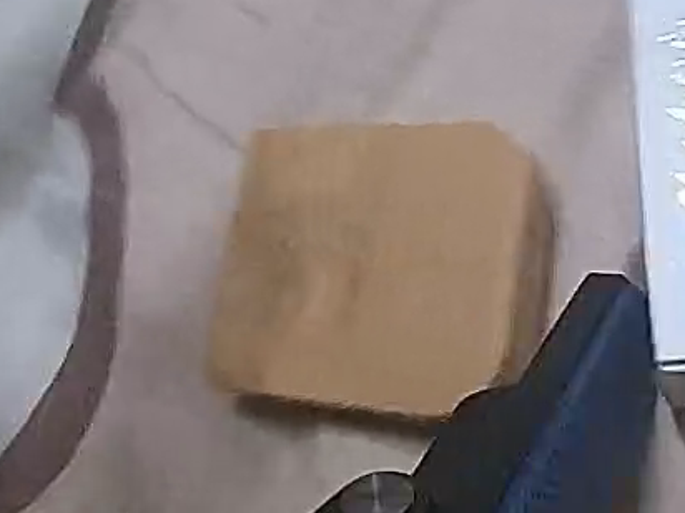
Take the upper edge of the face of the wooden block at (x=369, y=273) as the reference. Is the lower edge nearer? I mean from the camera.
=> Yep.
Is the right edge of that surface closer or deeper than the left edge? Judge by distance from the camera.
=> Closer.
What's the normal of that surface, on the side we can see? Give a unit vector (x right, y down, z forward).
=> x=-0.56, y=-0.32, z=-0.76
